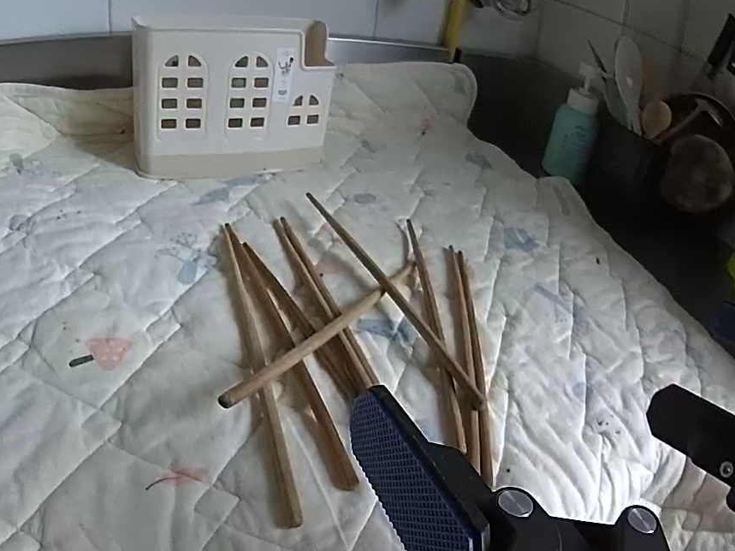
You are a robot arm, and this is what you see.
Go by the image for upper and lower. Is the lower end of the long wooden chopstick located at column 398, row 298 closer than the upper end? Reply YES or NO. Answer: YES
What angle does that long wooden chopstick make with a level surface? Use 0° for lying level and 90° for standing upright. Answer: 1 degree
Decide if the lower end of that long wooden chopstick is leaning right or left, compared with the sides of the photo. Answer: Right
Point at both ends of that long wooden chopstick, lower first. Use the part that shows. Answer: column 482, row 405 and column 307, row 194
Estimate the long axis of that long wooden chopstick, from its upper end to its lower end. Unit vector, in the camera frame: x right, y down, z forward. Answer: [0.51, 0.59, -0.63]
